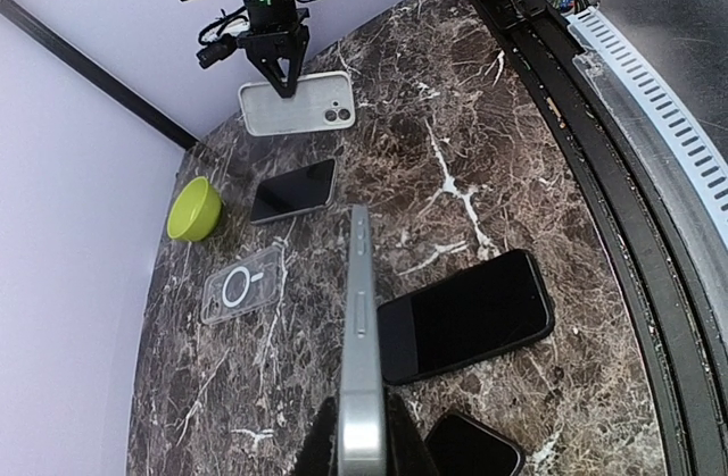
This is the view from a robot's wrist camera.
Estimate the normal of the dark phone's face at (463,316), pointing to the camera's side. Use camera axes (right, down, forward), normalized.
(-0.59, -0.39, -0.70)
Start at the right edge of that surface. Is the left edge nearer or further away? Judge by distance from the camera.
Further away
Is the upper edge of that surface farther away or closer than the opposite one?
Farther away
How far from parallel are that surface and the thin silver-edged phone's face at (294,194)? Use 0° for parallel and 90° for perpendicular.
3 degrees
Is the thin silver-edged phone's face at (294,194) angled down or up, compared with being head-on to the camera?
Up
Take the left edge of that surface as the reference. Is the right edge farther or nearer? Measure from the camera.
Nearer
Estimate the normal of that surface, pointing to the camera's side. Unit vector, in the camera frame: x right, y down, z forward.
(-0.55, -0.39, -0.74)
